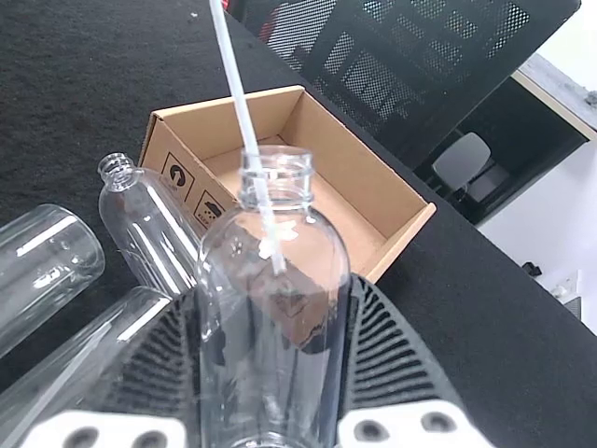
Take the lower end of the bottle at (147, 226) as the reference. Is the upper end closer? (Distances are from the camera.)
No
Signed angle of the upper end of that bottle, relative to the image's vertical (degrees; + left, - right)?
29
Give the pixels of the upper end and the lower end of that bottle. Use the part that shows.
(108, 155) and (183, 293)
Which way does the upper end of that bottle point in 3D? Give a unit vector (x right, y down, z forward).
x=-0.55, y=-0.76, z=0.36
